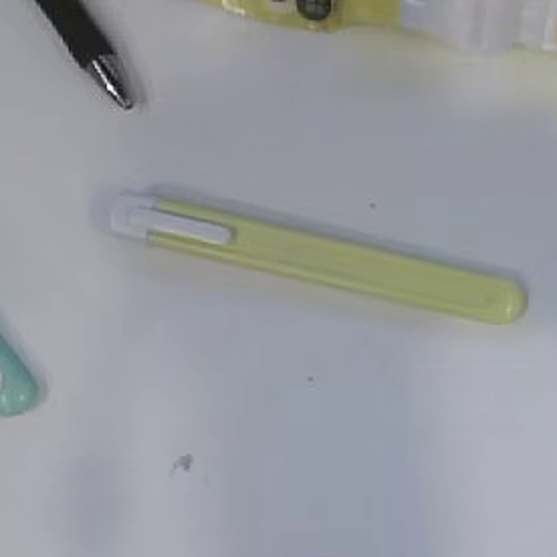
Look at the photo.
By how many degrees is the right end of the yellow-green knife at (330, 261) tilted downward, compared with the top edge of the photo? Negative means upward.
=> 14
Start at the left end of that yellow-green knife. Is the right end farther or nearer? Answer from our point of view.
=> nearer
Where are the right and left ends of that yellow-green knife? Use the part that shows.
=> (525, 310) and (113, 207)
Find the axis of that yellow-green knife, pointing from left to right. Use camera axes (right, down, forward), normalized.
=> x=0.95, y=0.23, z=-0.21
